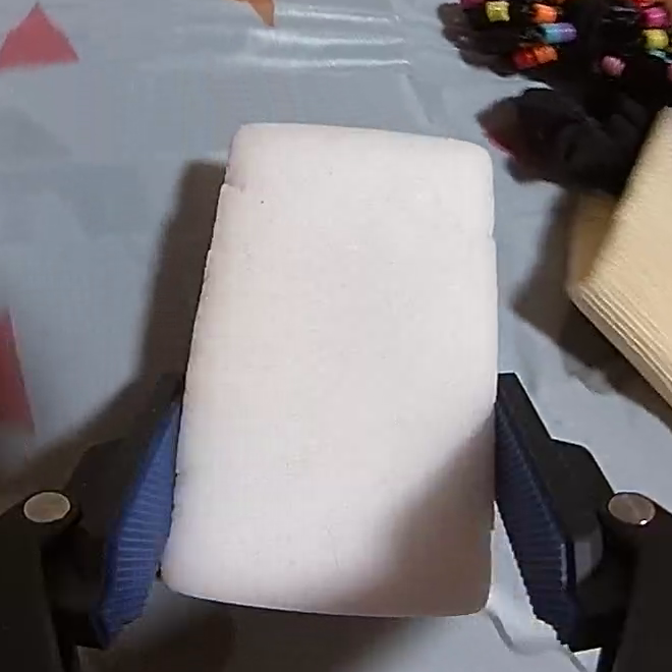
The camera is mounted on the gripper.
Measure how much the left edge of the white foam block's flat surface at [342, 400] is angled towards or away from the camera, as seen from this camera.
Towards by 4°.
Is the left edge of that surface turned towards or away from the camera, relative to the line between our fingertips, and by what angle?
Towards by 2°.
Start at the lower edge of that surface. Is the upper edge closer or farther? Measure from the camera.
Farther.
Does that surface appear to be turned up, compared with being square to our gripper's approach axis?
Yes.
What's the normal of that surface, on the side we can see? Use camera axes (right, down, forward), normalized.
x=0.05, y=-0.25, z=-0.97
